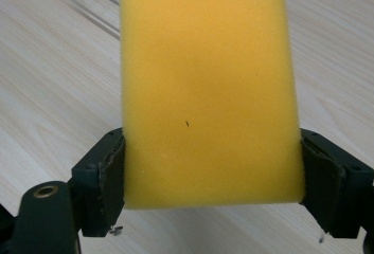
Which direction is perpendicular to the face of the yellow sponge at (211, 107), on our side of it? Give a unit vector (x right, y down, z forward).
x=-0.02, y=-0.07, z=-1.00
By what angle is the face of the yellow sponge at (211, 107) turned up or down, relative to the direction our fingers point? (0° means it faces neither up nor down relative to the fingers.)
22 degrees up
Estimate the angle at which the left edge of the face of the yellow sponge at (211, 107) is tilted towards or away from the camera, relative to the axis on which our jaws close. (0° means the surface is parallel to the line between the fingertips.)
1 degree away from the camera
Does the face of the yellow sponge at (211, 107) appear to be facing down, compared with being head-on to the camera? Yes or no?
no
